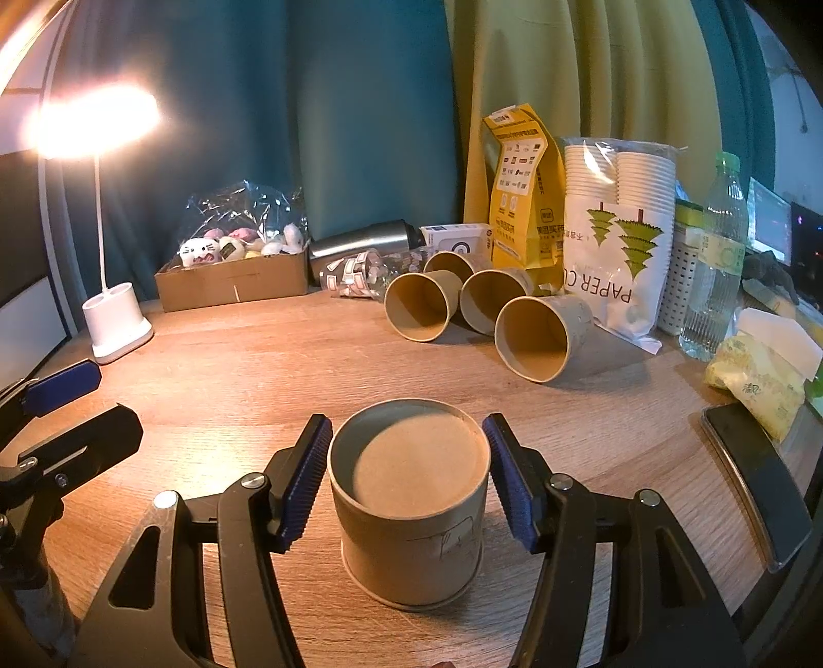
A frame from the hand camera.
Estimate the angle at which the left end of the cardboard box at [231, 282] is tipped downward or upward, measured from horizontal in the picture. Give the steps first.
Ends: left [156, 293]; right [307, 274]
Result: down by 7°
